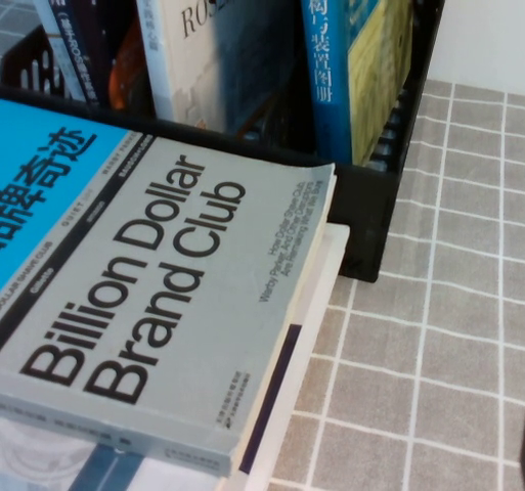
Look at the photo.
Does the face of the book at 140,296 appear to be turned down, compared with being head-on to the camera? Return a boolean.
False
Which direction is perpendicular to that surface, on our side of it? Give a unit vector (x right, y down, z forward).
(0.01, -0.68, -0.74)
